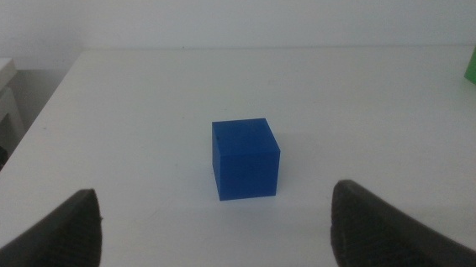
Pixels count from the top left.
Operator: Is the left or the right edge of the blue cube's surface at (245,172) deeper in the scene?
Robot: the right edge
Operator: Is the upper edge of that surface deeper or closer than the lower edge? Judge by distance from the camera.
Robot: closer
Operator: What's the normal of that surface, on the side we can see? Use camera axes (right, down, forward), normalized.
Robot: [0.17, 0.62, -0.77]
